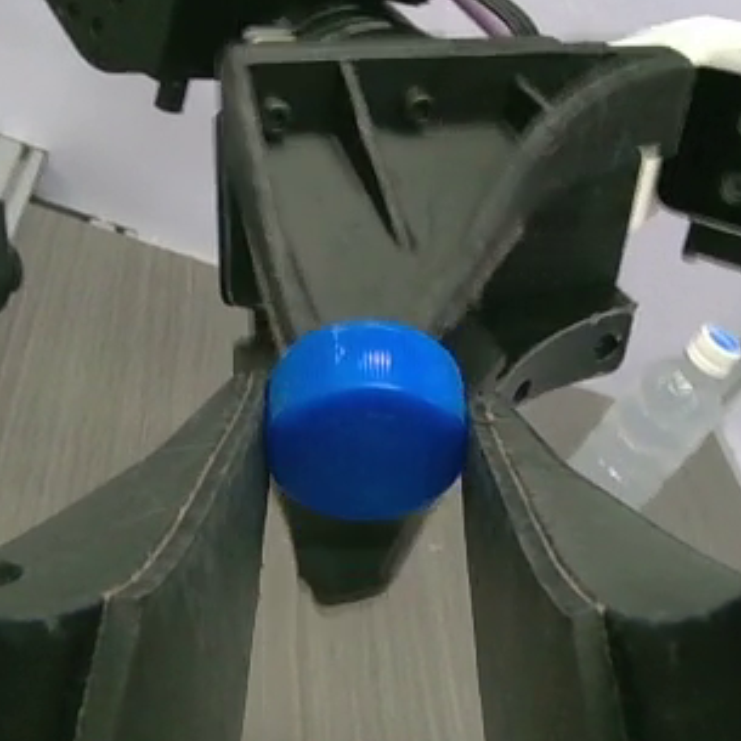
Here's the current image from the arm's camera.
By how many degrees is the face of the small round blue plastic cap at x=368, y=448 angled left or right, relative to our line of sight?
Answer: 1° right
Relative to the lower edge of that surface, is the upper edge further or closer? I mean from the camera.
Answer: closer
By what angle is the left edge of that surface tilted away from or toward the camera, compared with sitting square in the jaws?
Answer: 2° toward
